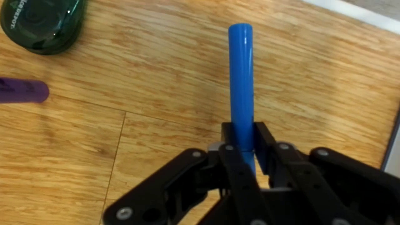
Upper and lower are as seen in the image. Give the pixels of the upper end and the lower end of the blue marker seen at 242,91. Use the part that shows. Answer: 240,23 and 243,156
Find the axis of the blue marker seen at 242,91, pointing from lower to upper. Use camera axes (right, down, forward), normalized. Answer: x=-0.04, y=-1.00, z=-0.05
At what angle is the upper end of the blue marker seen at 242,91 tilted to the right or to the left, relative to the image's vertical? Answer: left by 2°
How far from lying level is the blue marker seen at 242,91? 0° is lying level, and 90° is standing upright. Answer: 1°
